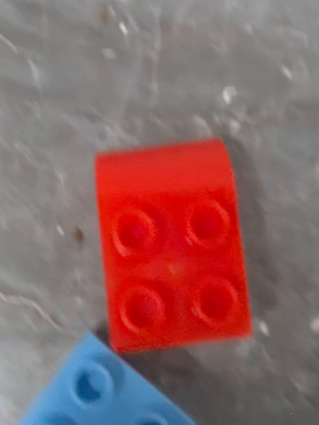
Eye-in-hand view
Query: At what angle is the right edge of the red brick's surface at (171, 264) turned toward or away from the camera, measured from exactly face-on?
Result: 3 degrees away from the camera.
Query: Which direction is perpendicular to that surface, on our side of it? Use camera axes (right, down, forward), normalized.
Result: (0.03, -0.17, -0.98)
